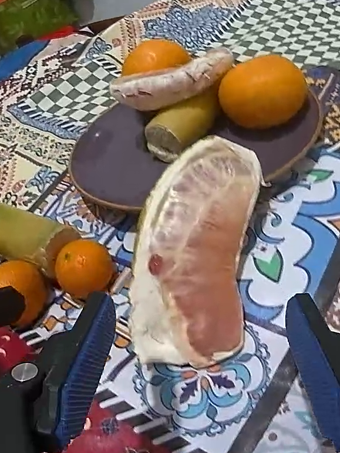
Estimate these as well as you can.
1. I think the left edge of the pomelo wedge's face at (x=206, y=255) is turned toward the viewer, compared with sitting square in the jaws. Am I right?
yes
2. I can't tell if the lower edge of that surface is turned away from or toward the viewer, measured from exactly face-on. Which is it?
toward the viewer
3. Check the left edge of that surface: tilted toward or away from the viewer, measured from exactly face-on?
toward the viewer
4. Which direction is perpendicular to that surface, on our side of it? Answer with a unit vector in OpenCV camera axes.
x=0.12, y=-0.29, z=-0.95
